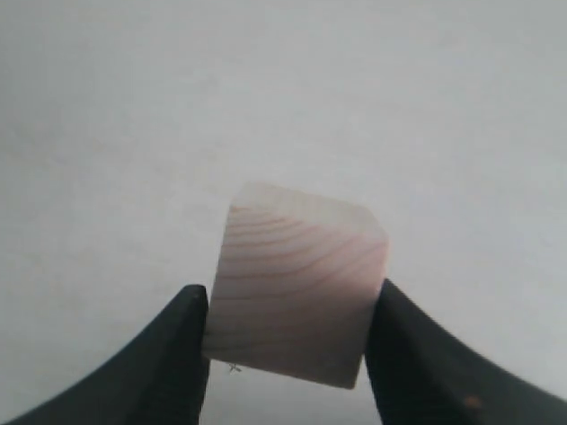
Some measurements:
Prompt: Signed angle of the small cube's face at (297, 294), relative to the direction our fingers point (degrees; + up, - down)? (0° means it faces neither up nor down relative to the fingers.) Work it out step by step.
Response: Normal (right, down, forward): [-0.04, 0.11, -0.99]
Fingers: [-0.02, -0.39, 0.92]
Result: 17

